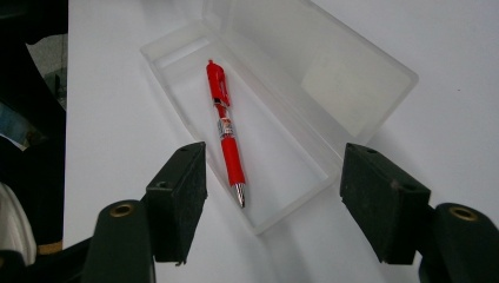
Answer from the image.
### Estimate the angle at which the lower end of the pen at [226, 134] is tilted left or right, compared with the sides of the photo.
Right by 12 degrees.

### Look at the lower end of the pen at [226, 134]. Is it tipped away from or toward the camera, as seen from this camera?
Toward.

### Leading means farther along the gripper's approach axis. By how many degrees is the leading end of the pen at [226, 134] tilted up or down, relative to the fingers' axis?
Up by 41 degrees.

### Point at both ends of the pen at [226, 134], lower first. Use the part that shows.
[241, 207] and [211, 60]

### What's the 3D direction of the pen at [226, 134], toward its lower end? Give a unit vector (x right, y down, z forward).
(0.21, 0.83, -0.51)

